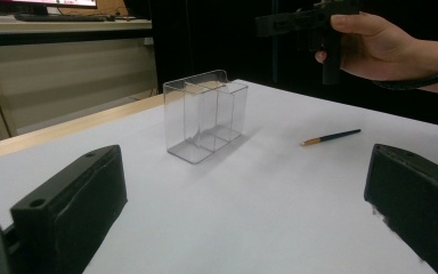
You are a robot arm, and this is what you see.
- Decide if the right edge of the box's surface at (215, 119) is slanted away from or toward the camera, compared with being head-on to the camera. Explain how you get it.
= Normal (right, down, forward): (0.80, 0.34, -0.50)
Result: away
